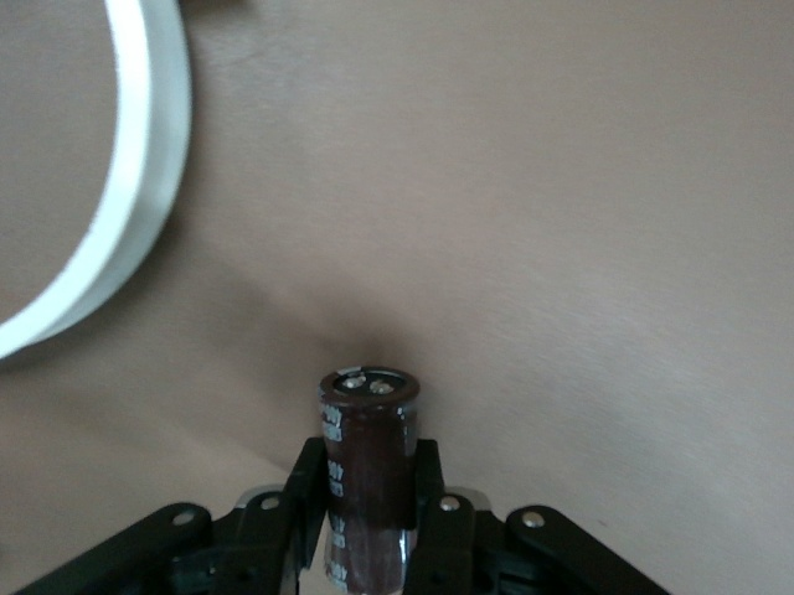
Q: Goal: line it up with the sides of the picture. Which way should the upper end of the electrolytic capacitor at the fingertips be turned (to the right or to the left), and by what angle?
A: Turn it 1° left
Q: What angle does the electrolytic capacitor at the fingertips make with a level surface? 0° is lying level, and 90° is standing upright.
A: 3°
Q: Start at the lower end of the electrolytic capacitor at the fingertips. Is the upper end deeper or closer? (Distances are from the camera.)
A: Closer
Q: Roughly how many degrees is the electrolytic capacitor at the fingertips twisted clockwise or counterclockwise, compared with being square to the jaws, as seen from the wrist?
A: 2° CW
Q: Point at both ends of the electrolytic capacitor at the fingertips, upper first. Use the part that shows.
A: (373,367) and (370,594)
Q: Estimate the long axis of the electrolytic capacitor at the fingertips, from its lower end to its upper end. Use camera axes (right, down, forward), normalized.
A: [0.02, -0.99, -0.15]
